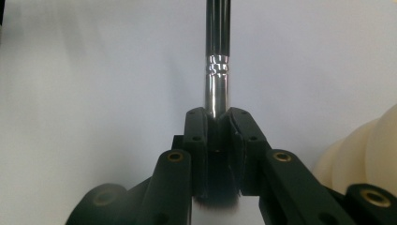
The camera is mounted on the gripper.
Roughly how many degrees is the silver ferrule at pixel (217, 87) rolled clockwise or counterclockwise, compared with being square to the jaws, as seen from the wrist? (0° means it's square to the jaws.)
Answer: Counterclockwise by 1 degree.
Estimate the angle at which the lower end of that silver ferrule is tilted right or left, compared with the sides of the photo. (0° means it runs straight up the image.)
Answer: 0 degrees.
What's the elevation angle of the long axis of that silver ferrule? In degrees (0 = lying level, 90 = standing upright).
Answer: 36 degrees.
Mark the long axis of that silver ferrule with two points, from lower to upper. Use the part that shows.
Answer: (217, 118) and (217, 55)
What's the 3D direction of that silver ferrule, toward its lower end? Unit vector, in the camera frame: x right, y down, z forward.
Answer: (0.02, 0.99, 0.15)
